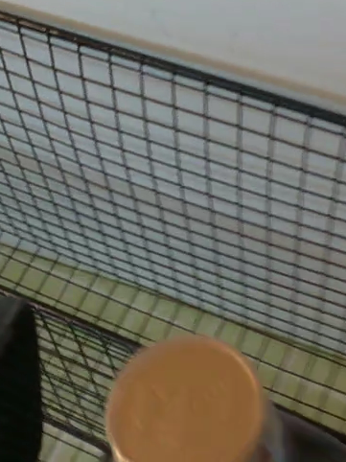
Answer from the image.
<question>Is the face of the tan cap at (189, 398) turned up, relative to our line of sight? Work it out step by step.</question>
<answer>Normal (right, down, forward): x=-0.18, y=-0.45, z=-0.88
Result: Yes</answer>
